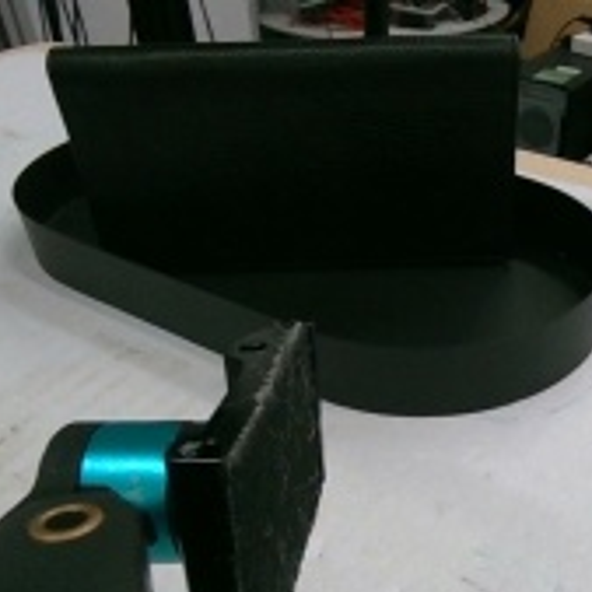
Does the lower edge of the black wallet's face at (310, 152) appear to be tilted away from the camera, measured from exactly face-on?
yes
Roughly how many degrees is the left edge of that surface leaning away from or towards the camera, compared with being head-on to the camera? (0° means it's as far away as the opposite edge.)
away from the camera by 7 degrees
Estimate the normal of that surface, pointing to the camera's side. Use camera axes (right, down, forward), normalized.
(-0.12, 0.48, -0.87)
